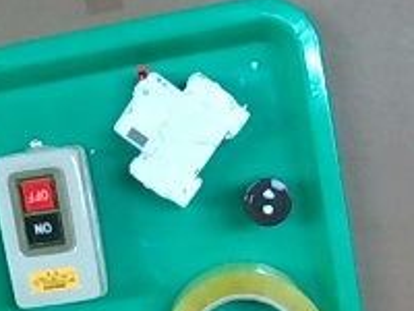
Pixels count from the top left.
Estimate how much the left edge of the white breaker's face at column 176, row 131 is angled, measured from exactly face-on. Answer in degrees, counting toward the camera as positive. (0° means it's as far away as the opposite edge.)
-2
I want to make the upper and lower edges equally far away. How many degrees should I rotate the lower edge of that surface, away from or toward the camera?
Turn it 1° away from the camera.
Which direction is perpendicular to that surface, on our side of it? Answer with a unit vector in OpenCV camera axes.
(0.00, 0.01, -1.00)
